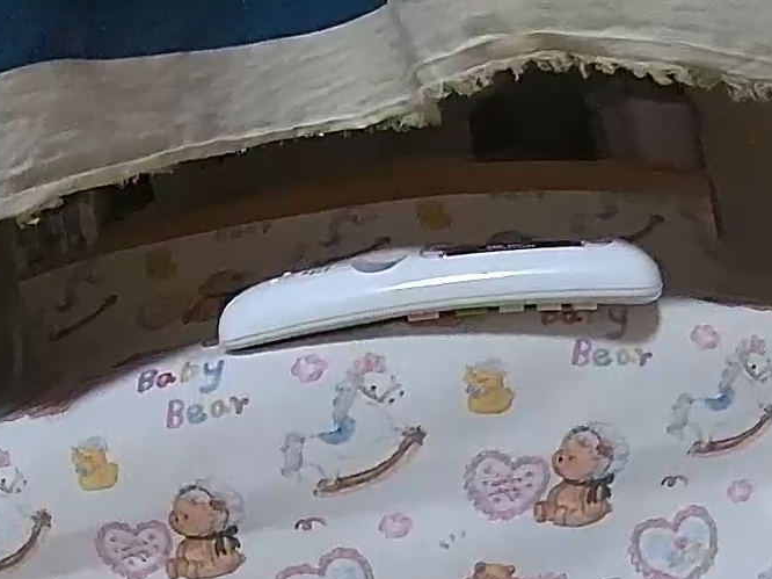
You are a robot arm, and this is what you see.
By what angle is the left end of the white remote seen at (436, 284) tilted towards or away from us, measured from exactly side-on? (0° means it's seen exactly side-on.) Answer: away by 4°
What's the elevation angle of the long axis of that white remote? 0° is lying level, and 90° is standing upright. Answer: 0°
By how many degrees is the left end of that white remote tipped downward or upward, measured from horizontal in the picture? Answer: down by 6°
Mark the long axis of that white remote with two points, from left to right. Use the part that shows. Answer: (215, 323) and (661, 276)
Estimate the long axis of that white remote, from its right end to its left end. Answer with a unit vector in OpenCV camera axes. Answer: (-0.98, 0.14, 0.14)
